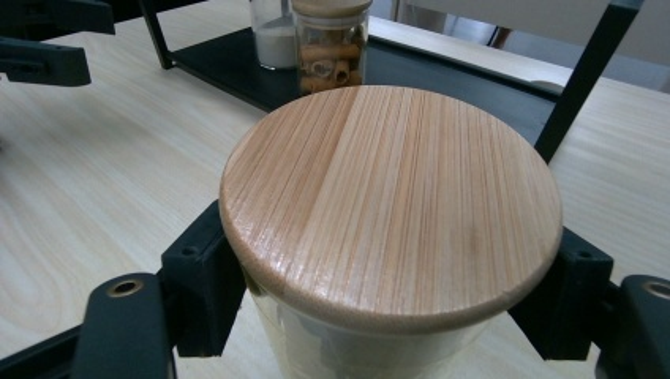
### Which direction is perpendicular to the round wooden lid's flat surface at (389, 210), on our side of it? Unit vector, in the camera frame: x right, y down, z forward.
x=0.01, y=-0.71, z=-0.71

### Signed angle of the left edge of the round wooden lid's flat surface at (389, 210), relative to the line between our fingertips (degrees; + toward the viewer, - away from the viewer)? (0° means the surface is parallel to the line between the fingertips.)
0

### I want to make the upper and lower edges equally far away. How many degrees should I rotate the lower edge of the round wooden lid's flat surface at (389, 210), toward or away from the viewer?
Turn it 42° away from the viewer

